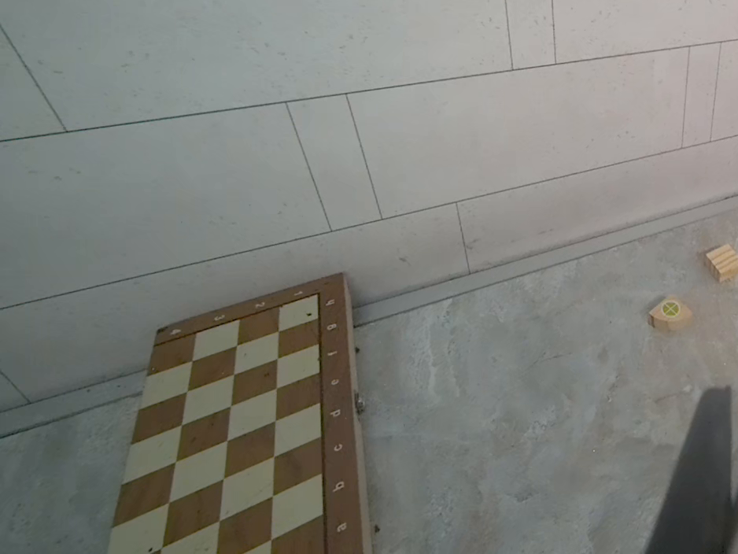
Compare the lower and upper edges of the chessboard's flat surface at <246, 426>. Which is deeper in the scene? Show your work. Normal (right, down, forward): [-0.24, -0.68, -0.70]
Result: upper
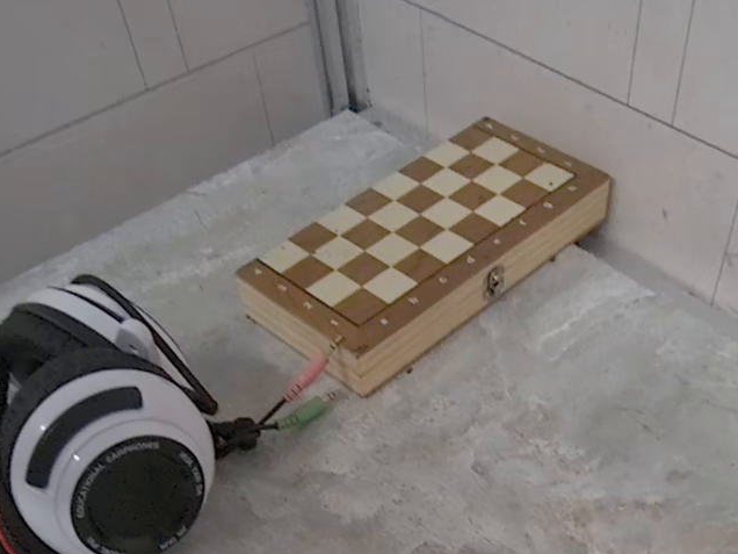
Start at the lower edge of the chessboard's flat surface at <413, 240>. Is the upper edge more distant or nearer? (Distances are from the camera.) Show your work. Normal (right, down, forward): [-0.11, -0.83, -0.55]
Result: more distant
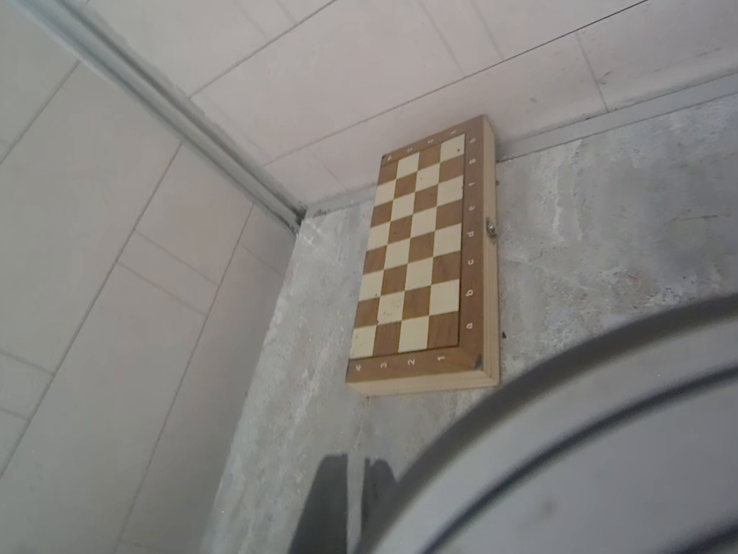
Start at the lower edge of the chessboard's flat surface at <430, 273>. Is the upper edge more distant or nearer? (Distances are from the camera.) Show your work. Normal (right, down, forward): [-0.58, -0.48, -0.67]
Result: more distant
